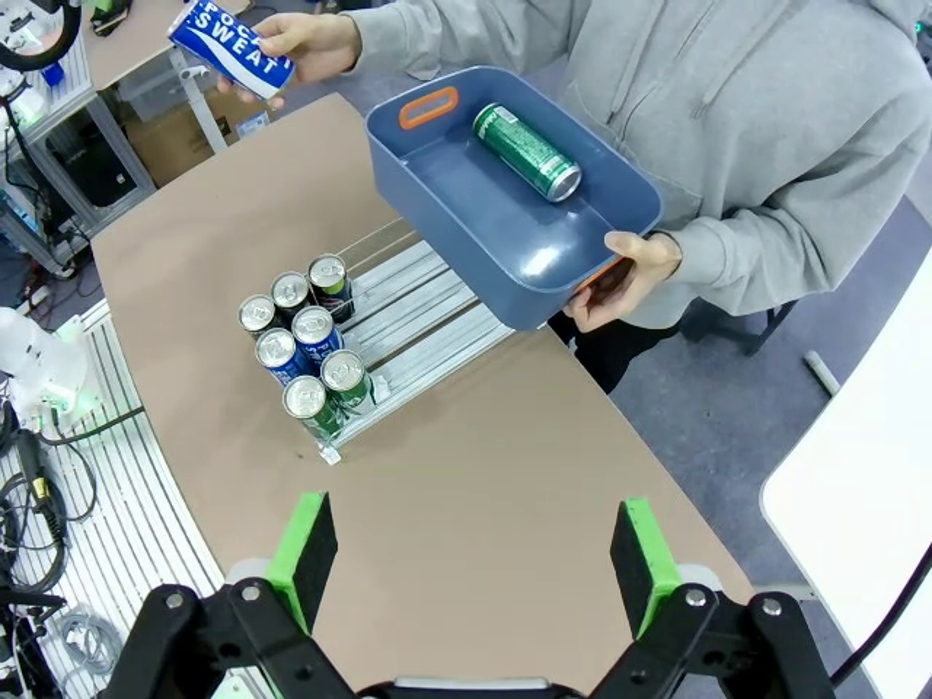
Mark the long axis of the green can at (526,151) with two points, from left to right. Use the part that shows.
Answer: (479,112) and (572,192)
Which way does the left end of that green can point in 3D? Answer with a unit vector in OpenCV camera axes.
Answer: [-0.62, -0.73, 0.28]
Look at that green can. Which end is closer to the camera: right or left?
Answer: the right end
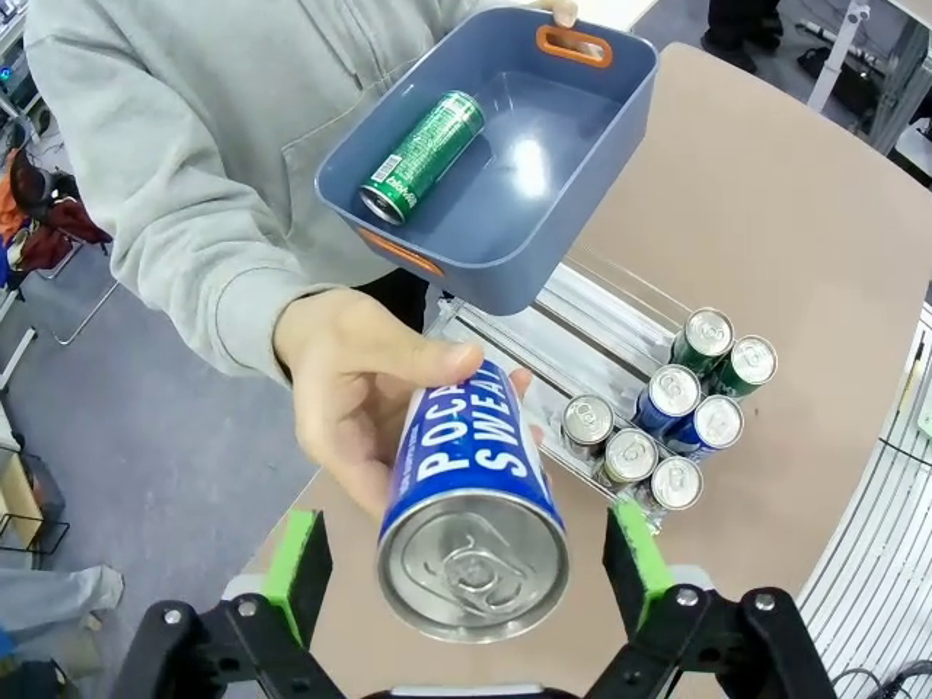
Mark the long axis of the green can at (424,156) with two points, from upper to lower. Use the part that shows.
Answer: (475,100) and (375,213)
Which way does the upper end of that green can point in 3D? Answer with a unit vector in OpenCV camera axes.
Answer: [0.57, -0.80, 0.17]
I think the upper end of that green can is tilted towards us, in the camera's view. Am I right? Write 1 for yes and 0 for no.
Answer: 0
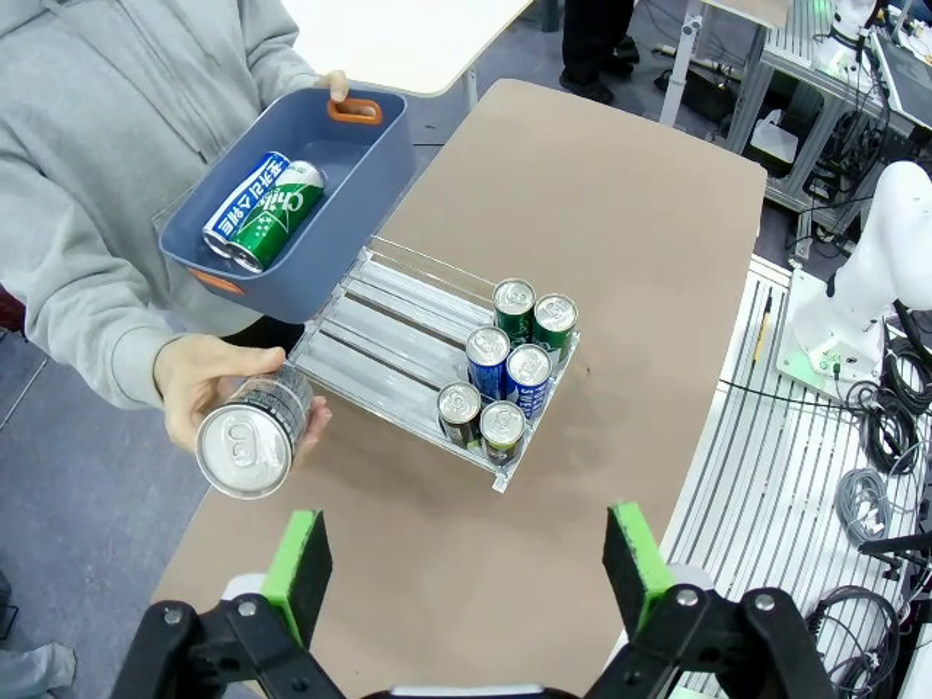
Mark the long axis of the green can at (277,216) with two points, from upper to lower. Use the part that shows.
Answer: (316,168) and (240,265)
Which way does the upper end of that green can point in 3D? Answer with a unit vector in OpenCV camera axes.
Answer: [0.46, -0.82, 0.34]
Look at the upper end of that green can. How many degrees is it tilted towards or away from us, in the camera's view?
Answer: away from us by 21 deg
